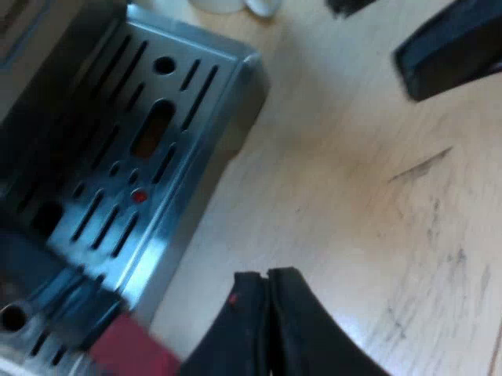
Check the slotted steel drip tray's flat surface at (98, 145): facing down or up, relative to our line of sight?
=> up
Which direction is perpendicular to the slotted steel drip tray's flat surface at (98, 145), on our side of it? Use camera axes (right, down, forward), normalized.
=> [-0.03, -0.39, -0.92]
